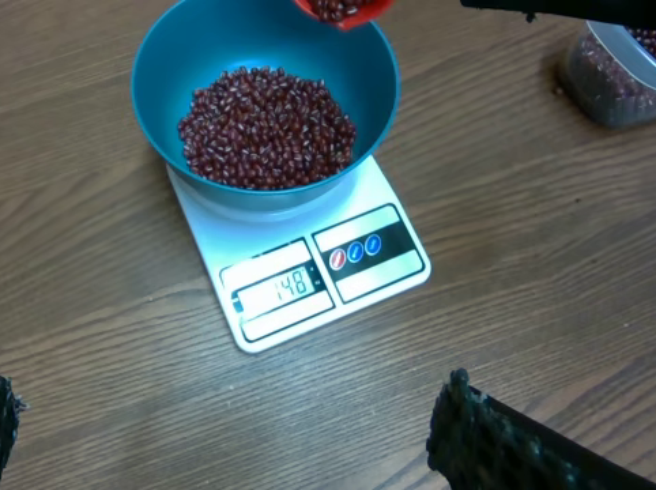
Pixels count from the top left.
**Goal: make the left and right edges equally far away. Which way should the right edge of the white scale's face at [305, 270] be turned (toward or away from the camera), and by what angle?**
turn it 9 degrees toward the camera

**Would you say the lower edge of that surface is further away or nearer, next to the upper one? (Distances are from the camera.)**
nearer

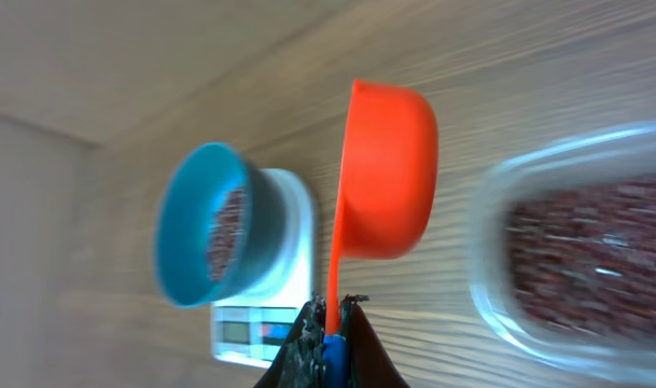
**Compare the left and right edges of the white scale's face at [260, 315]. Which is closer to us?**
right

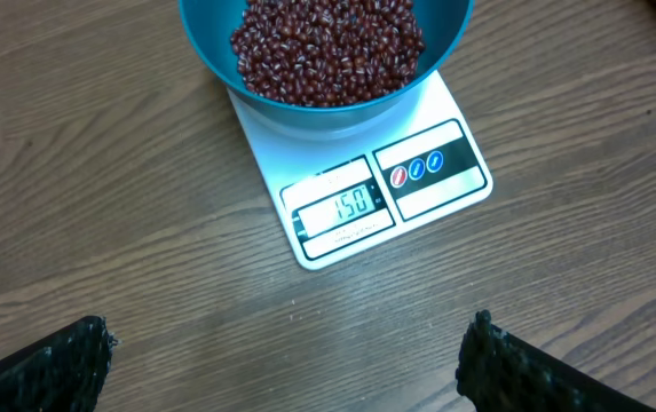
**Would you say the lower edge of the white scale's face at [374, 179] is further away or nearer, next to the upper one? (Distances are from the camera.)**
nearer

